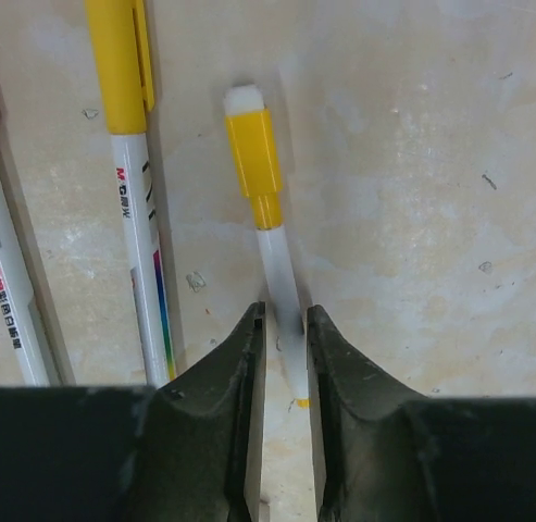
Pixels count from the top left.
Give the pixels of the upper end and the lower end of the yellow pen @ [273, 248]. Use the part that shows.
[241, 86] and [305, 407]
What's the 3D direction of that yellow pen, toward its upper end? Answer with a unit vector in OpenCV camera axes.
[-0.18, -0.88, -0.44]
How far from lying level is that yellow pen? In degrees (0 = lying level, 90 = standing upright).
6 degrees
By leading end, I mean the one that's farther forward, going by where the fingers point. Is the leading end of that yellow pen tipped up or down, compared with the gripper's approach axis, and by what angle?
up by 68 degrees
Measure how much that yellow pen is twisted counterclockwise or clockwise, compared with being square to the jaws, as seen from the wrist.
counterclockwise by 9 degrees
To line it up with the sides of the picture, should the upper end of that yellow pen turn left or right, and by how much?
turn it right by 11 degrees
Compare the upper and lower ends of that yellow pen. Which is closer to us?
upper
